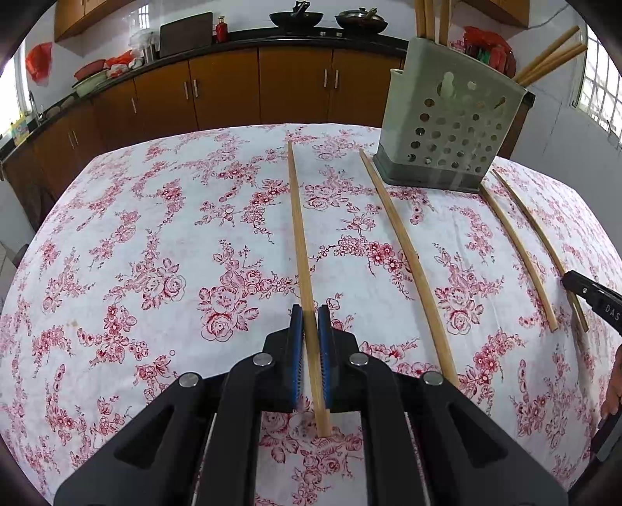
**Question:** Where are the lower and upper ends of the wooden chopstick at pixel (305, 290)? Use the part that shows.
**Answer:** (324, 437) and (289, 141)

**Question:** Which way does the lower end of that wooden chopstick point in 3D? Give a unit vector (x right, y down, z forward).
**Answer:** (0.11, 0.77, -0.63)

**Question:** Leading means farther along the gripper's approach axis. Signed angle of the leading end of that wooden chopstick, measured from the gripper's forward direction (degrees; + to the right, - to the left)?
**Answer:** -8

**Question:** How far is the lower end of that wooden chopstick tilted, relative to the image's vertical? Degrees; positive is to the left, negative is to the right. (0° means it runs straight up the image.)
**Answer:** -7

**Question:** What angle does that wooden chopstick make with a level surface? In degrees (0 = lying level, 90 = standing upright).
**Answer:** 1 degree

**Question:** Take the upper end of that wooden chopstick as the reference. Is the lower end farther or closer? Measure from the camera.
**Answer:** closer

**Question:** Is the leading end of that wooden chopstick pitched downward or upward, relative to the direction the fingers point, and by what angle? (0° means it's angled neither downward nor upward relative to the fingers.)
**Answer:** 35 degrees up

